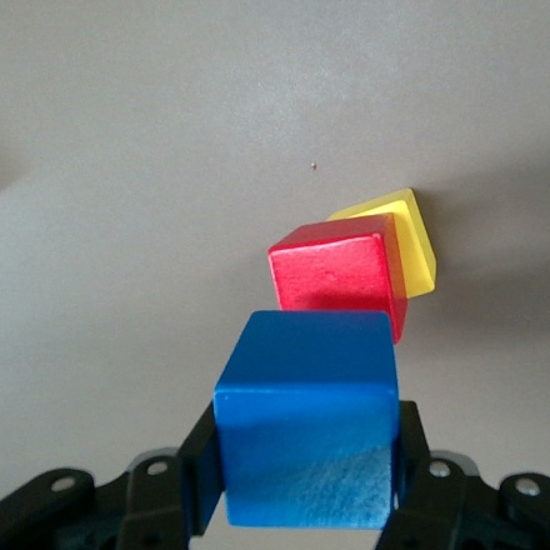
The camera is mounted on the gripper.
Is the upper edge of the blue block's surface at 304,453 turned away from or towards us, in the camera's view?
Towards.
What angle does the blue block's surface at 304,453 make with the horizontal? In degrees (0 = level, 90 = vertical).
9°.
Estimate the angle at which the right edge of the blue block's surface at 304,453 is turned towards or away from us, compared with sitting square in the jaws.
3° towards.
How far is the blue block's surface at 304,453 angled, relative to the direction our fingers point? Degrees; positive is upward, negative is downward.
-4
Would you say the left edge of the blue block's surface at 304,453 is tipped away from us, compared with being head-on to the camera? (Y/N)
Y
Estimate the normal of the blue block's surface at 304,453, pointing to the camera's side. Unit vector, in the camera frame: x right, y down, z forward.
[-0.19, 0.23, -0.95]
